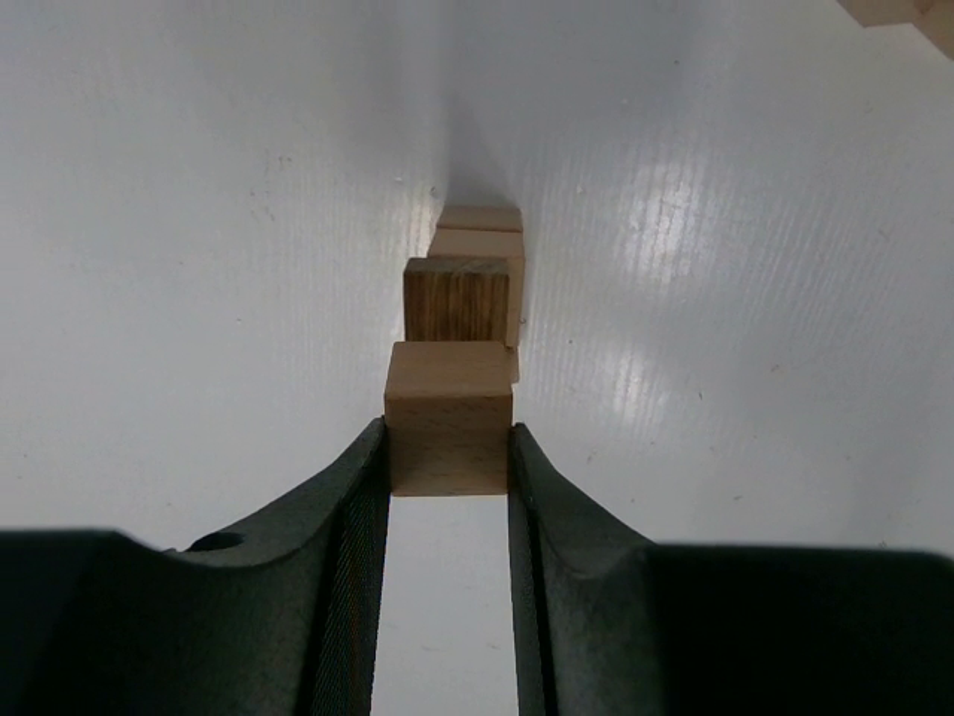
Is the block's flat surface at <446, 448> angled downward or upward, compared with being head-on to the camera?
down
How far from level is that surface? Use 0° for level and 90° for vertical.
3°
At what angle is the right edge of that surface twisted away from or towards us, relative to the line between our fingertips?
2° away
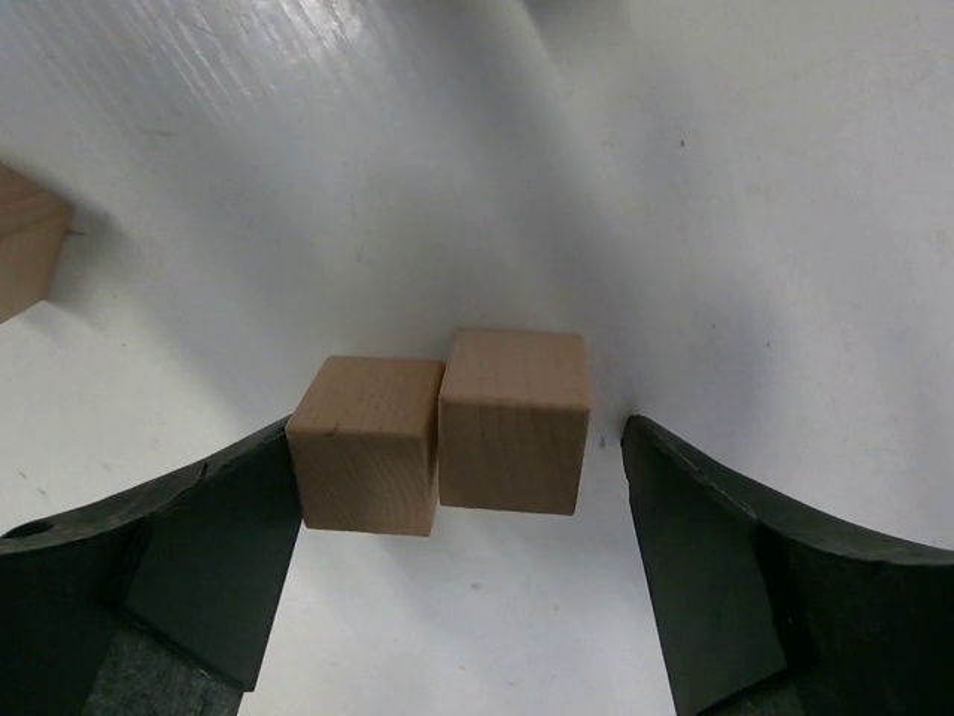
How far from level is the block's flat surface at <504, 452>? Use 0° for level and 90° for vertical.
1°
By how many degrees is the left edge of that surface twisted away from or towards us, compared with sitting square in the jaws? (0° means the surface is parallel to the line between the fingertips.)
3° away
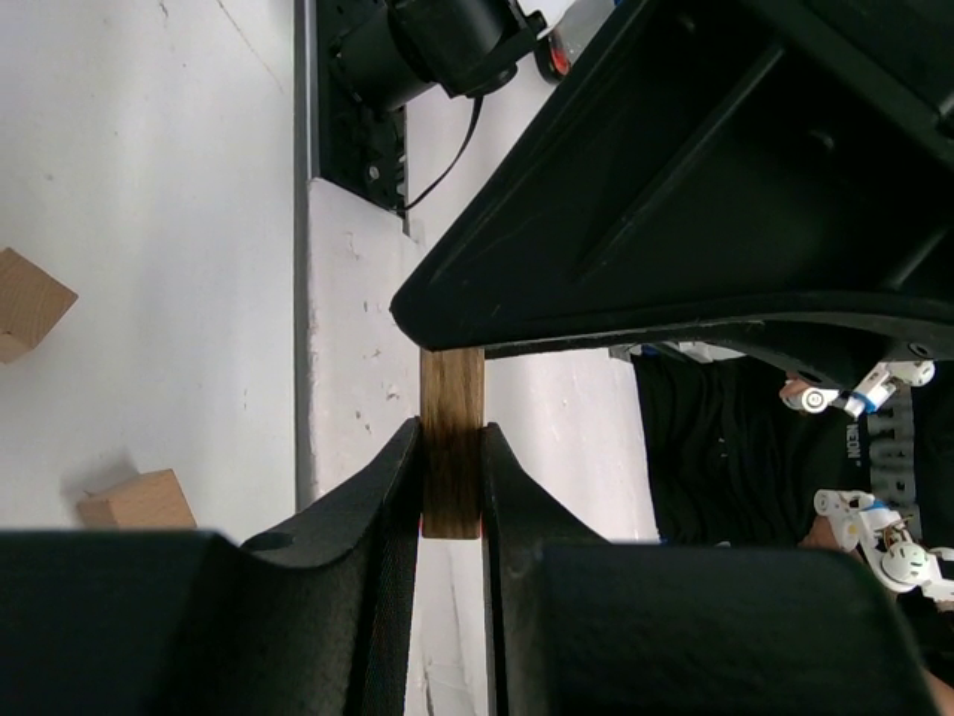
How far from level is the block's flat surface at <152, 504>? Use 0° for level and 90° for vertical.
1°
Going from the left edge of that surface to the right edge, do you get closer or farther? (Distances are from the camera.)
farther
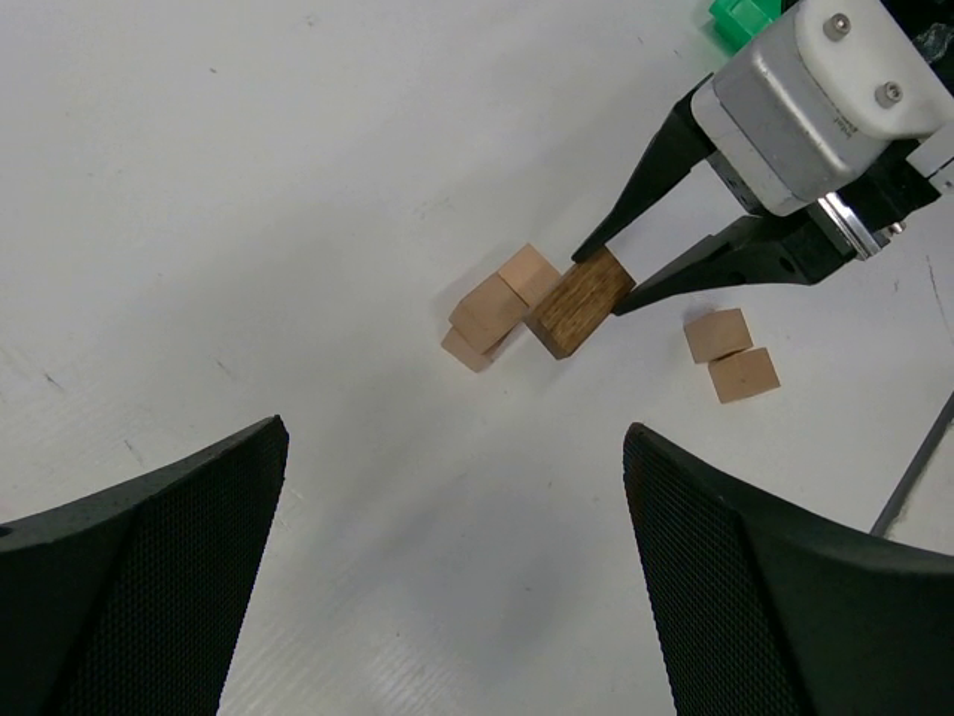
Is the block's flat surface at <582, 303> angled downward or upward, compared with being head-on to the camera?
up
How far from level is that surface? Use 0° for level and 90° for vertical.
9°
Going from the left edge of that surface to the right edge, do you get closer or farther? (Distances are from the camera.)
farther
